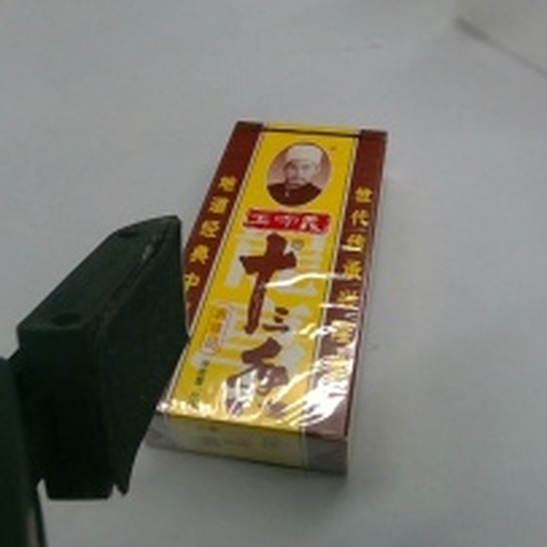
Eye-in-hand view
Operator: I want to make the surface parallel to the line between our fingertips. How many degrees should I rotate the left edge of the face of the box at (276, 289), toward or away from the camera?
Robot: turn it 3 degrees toward the camera
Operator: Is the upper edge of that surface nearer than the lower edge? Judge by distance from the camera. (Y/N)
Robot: N
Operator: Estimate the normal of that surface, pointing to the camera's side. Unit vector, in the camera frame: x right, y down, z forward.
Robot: x=-0.11, y=-0.60, z=-0.79
